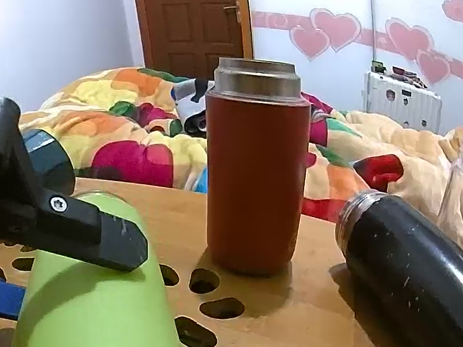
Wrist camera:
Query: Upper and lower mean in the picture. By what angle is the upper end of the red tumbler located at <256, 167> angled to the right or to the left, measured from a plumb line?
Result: To the left by 1°
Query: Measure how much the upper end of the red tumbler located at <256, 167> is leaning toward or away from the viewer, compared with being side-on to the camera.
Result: Toward the viewer by 19°
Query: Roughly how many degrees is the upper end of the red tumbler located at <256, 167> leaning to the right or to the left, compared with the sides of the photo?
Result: To the right by 2°
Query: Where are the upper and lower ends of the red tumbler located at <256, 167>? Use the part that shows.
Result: <255, 59> and <247, 276>
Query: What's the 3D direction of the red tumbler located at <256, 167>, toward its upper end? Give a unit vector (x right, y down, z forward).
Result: x=0.05, y=-0.95, z=-0.32
